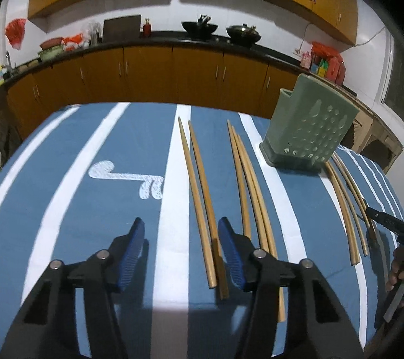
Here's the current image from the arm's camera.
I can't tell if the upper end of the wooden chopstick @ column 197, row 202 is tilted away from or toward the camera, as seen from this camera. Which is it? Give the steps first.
Ends: upper column 179, row 117; lower column 213, row 287
Axis, lower to upper (right, down, forward): [-0.19, -0.73, 0.65]
Result: away from the camera
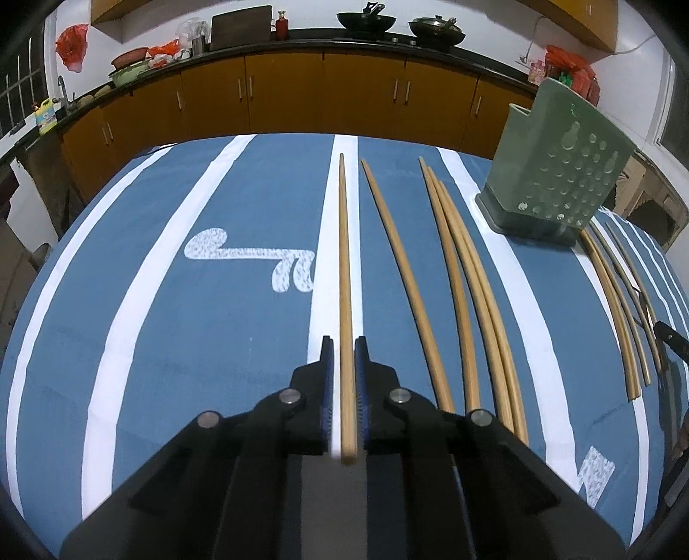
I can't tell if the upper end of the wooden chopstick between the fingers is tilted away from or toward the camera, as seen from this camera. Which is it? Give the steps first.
Ends: upper column 341, row 153; lower column 349, row 464
Axis, lower to upper (right, down, forward): [-0.02, -0.78, 0.63]
Result: away from the camera
